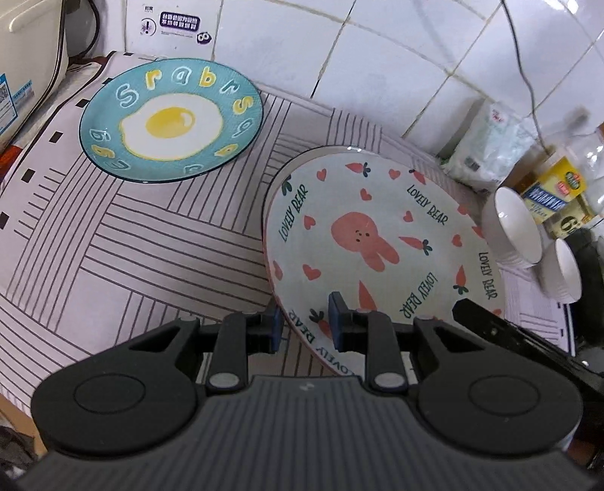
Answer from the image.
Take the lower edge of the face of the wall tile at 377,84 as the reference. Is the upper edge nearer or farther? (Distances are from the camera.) Nearer
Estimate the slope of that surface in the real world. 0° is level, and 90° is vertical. 87°
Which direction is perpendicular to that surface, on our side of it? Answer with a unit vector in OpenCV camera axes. x=-0.14, y=0.85, z=-0.50
